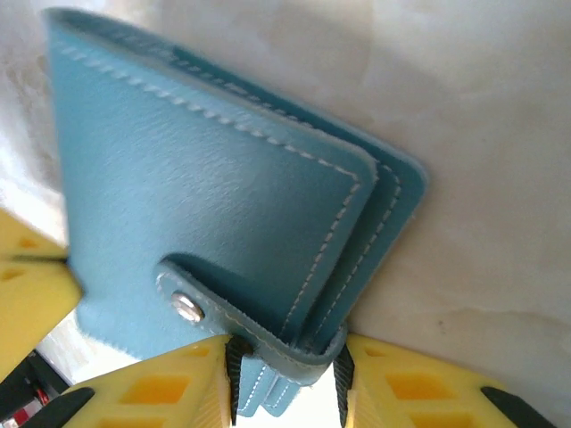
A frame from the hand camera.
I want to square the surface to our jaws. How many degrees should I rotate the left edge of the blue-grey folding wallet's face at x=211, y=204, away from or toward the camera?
turn it toward the camera by 21°
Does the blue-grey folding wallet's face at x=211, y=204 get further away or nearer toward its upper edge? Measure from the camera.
nearer
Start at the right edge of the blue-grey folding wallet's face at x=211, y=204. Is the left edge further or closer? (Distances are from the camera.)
further
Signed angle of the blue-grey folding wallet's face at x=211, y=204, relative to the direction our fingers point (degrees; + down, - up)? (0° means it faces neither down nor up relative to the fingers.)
4
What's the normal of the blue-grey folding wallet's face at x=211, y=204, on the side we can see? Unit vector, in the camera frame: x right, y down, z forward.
x=-0.35, y=0.46, z=-0.82
